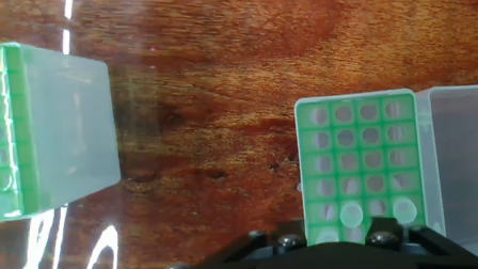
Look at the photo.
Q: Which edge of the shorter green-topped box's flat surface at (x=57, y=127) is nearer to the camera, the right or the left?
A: the left edge
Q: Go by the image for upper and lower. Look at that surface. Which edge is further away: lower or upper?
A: the upper edge
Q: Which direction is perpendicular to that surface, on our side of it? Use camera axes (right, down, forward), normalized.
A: (0.95, -0.17, -0.25)
